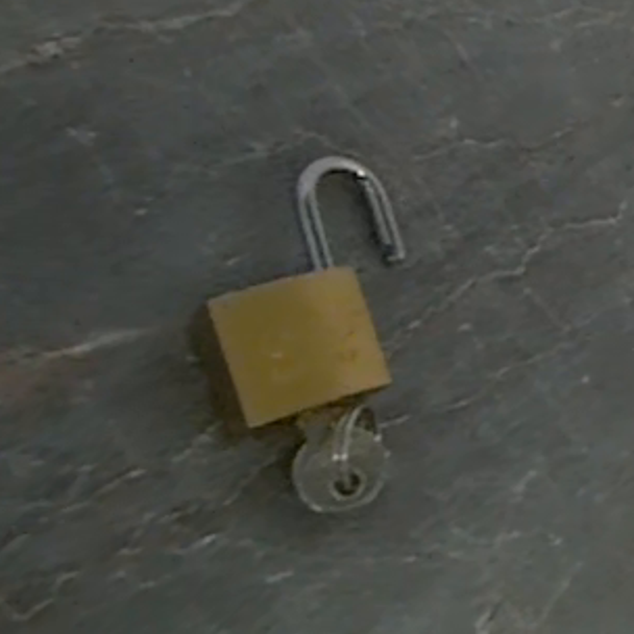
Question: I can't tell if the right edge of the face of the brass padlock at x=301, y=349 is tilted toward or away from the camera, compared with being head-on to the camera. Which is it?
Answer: away

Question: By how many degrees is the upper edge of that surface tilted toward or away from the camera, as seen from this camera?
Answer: away by 18 degrees

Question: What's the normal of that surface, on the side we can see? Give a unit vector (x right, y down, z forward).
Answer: [0.37, -0.30, -0.88]

